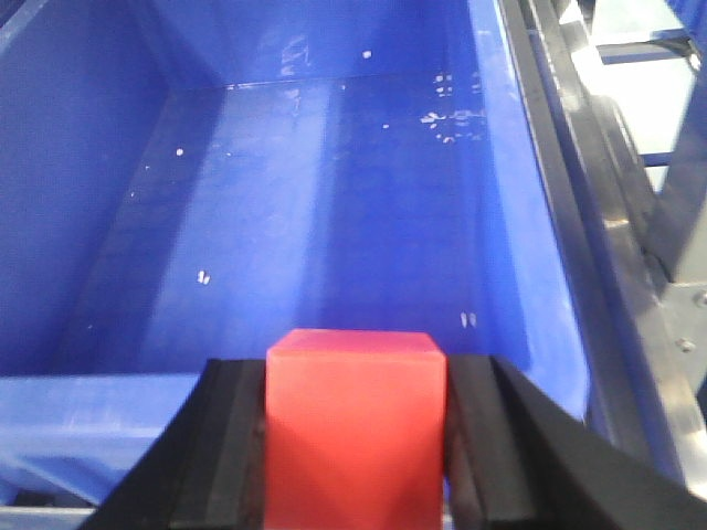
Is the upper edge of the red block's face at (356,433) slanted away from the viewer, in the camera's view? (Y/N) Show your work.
Normal (right, down, forward): x=0.00, y=0.11, z=-0.99
Result: N
